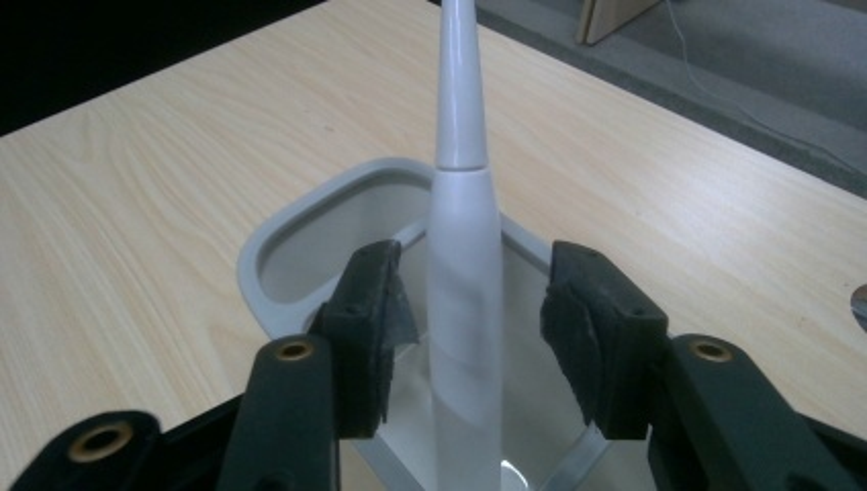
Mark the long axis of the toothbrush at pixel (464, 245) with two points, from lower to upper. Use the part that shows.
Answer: (471, 490) and (457, 0)
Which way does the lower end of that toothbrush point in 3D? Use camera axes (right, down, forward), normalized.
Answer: x=0.04, y=0.99, z=0.17
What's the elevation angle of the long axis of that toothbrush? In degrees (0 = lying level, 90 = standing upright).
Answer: 46 degrees.
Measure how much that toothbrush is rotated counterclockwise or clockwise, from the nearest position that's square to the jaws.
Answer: 3 degrees counterclockwise.
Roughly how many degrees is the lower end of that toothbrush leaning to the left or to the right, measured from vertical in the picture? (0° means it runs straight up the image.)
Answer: 2 degrees to the right.
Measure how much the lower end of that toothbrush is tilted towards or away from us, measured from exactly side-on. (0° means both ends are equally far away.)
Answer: 13 degrees away from us.
